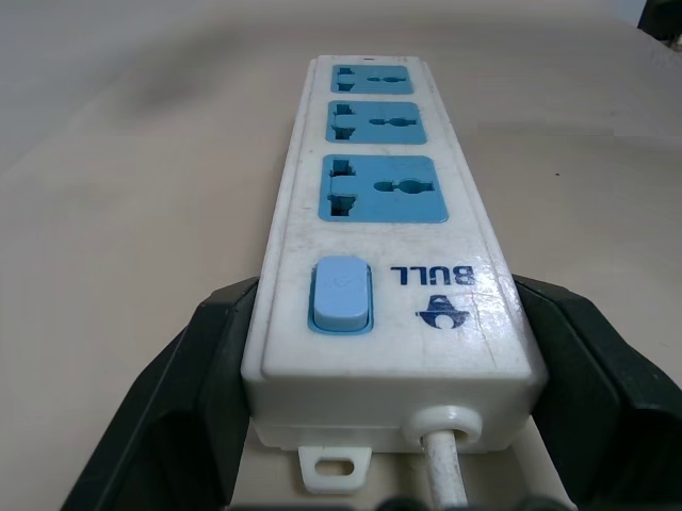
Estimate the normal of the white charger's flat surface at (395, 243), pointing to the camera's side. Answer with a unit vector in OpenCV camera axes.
x=0.01, y=-0.73, z=-0.68
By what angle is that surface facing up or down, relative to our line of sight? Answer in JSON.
{"direction": "up", "degrees": 49}
